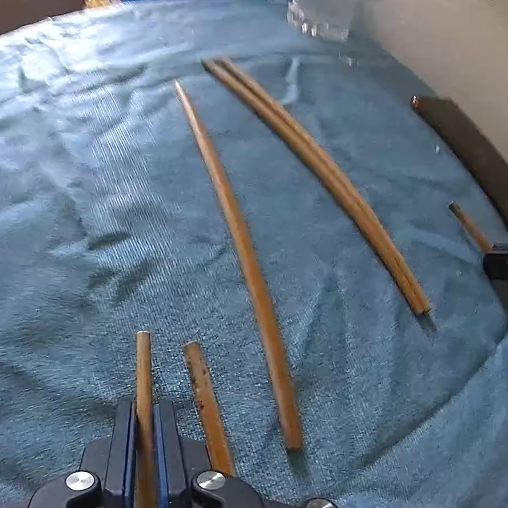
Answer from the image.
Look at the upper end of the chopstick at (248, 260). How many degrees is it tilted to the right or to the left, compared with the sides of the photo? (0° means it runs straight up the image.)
18° left
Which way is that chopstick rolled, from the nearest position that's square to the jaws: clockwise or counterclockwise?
CCW
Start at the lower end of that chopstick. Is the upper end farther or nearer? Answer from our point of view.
farther
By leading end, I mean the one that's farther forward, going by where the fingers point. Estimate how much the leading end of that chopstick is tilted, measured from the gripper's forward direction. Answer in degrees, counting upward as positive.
52
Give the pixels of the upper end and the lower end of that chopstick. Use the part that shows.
(177, 80) and (296, 449)
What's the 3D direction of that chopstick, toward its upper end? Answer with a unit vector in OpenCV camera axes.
[-0.28, -0.83, 0.48]
